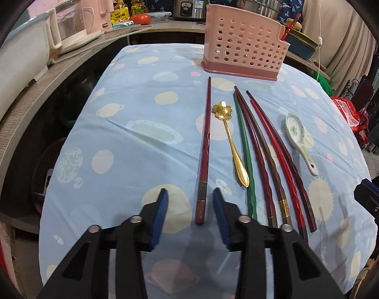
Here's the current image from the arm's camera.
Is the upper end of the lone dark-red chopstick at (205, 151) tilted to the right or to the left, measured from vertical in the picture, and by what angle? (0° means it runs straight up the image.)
to the right by 4 degrees
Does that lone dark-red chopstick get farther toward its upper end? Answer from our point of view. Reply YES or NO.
YES
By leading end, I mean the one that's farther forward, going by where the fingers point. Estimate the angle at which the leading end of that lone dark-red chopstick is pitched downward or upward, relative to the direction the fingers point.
upward by 43 degrees
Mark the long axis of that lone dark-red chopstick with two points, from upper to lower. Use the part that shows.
(209, 76) and (198, 225)
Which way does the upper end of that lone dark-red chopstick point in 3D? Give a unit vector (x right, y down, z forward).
(0.12, -0.83, 0.55)
